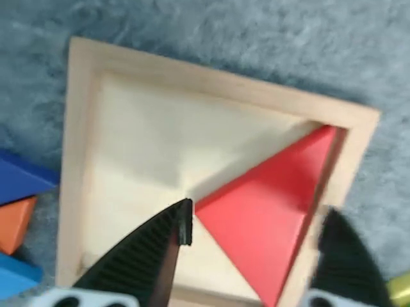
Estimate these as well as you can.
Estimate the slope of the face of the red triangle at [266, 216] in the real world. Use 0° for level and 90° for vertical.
0 degrees
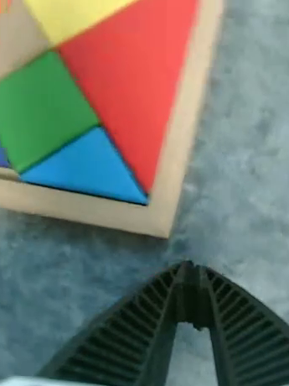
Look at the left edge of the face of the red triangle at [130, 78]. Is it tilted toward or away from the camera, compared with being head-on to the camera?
away from the camera
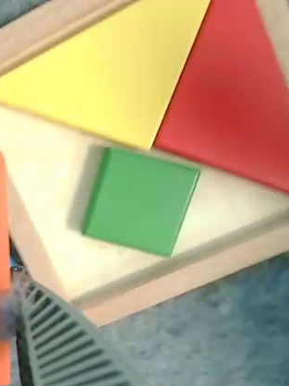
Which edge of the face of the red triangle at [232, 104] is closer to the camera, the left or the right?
the left edge
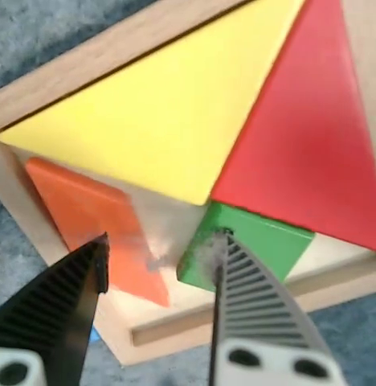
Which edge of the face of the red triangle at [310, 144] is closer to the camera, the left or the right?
the left edge
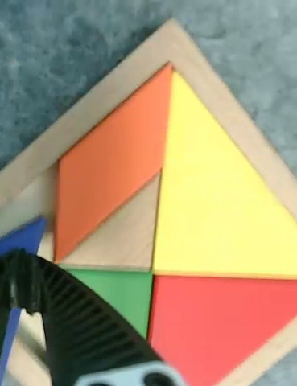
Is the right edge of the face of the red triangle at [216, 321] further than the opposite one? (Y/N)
Y
